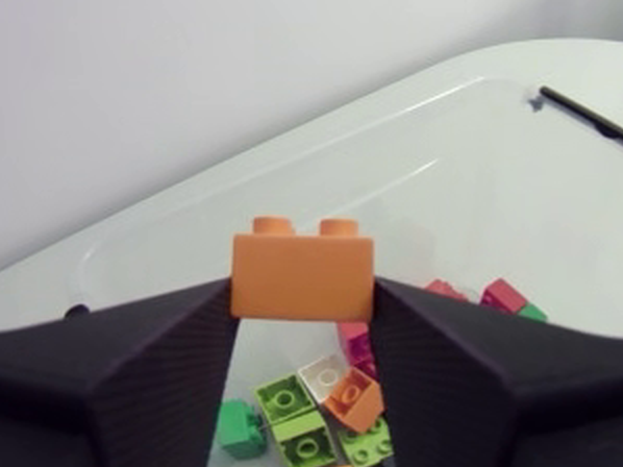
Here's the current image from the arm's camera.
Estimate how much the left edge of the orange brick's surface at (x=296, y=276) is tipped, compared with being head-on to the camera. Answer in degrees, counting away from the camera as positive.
0
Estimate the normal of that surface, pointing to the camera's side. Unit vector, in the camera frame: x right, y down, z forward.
(0.03, -0.08, -1.00)
